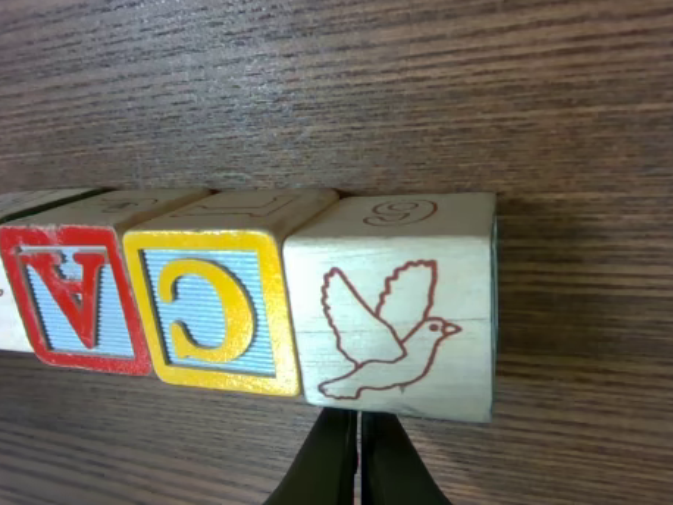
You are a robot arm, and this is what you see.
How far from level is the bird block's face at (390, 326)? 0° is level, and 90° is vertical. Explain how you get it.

Normal (right, down, forward): [-0.32, 0.33, -0.89]
Up: [-0.33, 0.33, -0.88]
Result: 1°

